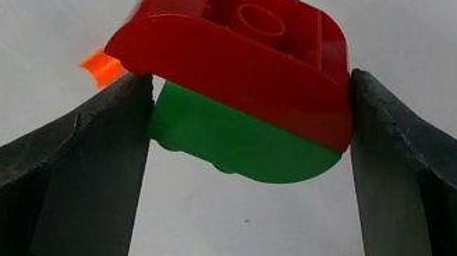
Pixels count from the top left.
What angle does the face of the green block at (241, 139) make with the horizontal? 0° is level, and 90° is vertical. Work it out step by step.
Normal (right, down, forward): (-0.18, 0.66, -0.73)
Up: (-0.06, 0.33, -0.94)
Result: 24°
